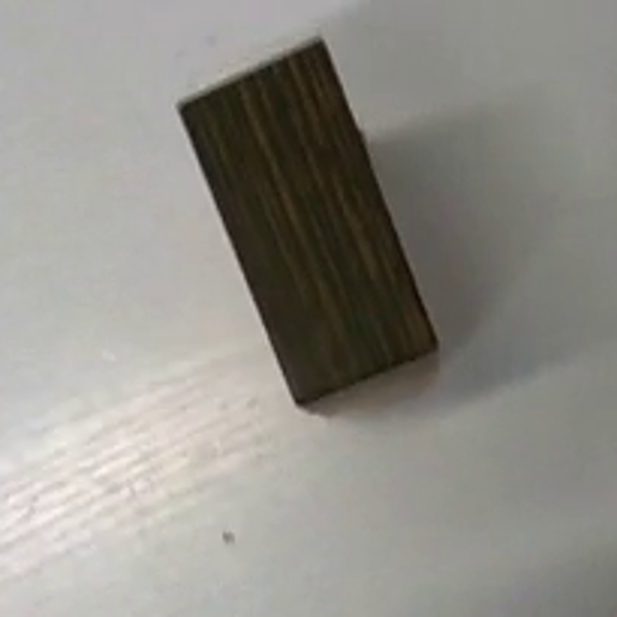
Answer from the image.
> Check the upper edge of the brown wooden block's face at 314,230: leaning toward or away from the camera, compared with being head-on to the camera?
away
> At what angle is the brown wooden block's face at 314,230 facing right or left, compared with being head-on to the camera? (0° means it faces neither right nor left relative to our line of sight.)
left by 6 deg
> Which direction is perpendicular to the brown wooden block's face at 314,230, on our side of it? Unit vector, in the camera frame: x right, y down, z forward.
[-0.10, -0.17, -0.98]
